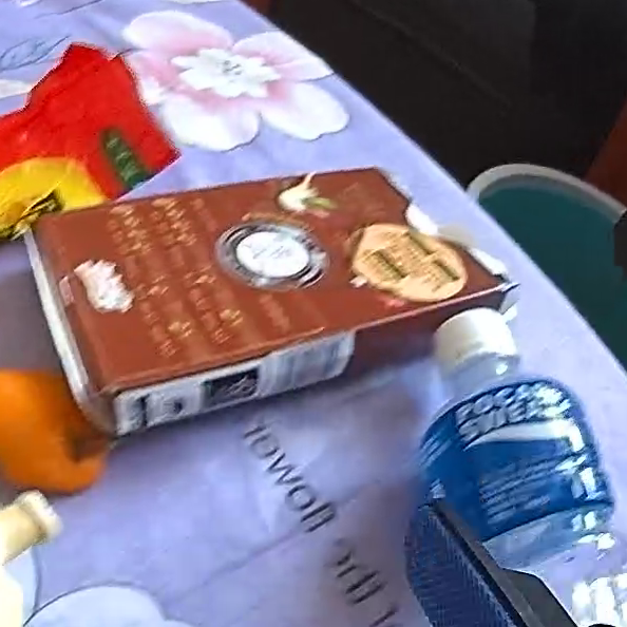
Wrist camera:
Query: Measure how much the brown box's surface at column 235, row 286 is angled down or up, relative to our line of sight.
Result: up by 50°
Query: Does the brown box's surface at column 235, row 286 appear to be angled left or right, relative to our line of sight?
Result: right
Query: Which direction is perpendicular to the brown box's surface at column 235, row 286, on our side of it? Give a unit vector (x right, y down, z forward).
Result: [0.19, -0.74, -0.65]
